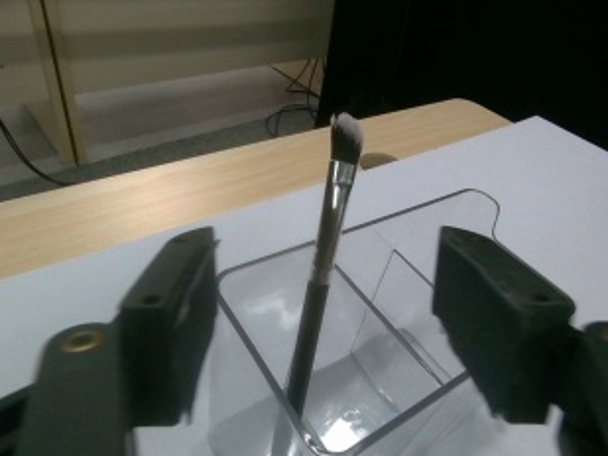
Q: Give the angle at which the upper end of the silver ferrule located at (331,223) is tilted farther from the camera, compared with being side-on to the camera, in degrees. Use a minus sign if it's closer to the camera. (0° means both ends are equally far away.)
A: -5
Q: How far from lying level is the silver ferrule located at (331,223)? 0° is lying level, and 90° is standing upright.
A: 55 degrees
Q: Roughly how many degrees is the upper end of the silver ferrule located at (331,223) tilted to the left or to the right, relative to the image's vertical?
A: 12 degrees right
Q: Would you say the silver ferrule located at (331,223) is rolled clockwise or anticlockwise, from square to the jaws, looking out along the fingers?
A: clockwise
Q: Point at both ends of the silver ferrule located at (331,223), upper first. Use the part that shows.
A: (343,162) and (318,283)
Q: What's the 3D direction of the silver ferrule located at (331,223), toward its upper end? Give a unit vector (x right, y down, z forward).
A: x=0.19, y=-0.98, z=-0.10
